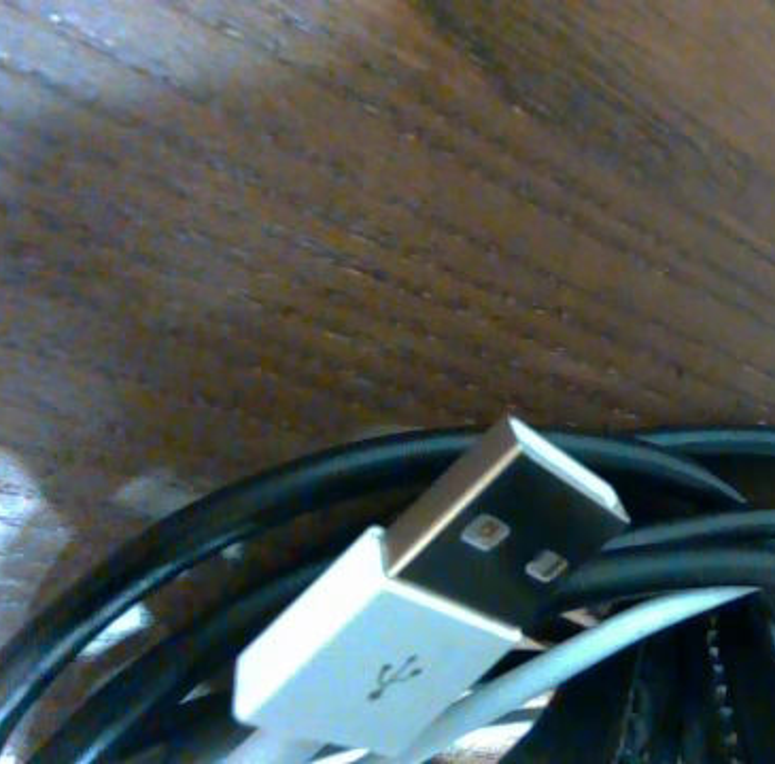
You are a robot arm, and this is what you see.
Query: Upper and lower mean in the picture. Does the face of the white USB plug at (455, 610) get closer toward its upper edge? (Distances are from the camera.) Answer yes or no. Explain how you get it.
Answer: Normal (right, down, forward): [0.03, 0.47, -0.88]
Result: yes
